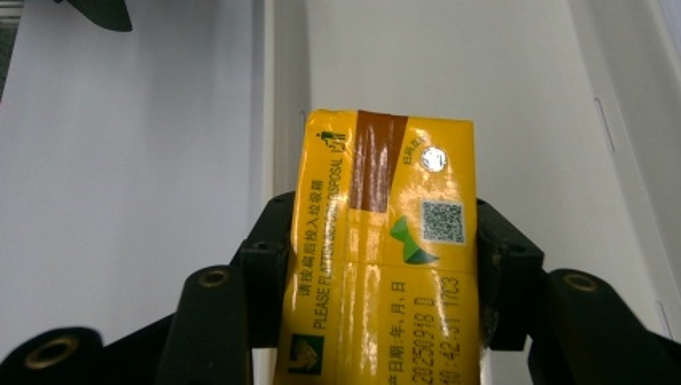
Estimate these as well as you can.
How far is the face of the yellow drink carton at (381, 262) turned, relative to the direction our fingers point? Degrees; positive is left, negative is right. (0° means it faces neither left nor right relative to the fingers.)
1
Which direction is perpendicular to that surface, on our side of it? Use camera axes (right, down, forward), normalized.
x=-0.01, y=-0.31, z=-0.95
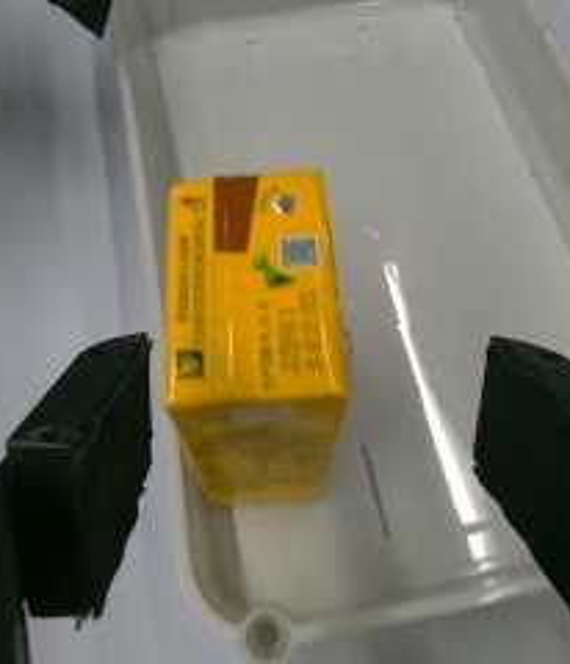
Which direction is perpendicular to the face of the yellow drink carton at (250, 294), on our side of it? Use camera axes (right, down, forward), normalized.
x=0.03, y=-0.44, z=-0.90
